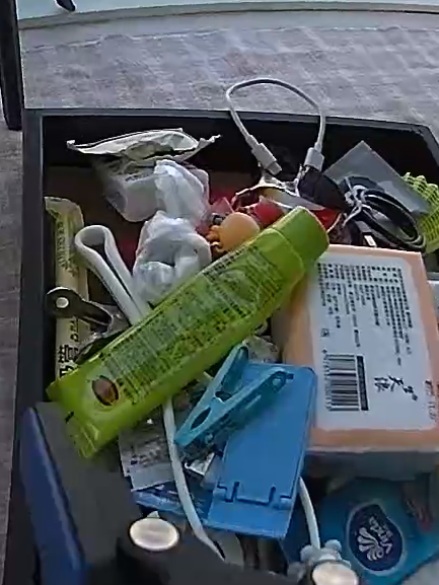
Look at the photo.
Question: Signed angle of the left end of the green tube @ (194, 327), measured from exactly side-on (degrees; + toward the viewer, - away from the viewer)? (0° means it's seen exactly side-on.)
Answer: 5

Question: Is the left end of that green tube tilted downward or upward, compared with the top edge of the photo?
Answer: downward

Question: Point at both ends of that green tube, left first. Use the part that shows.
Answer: (61, 424) and (320, 222)

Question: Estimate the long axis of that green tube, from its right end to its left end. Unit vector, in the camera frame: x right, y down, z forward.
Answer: (-0.78, 0.60, -0.15)

